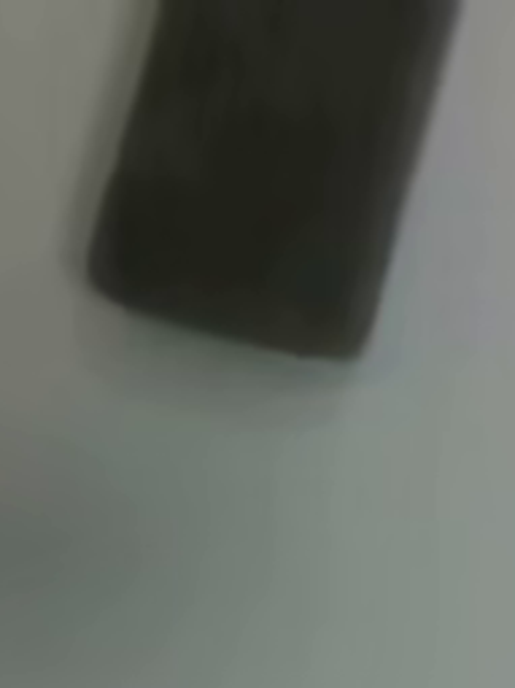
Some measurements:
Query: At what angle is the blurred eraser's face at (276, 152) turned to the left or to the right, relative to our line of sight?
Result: to the left by 4 degrees
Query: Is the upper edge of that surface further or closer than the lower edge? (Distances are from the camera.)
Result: further
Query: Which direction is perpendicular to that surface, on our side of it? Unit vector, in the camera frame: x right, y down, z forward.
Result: x=-0.07, y=-0.15, z=-0.99
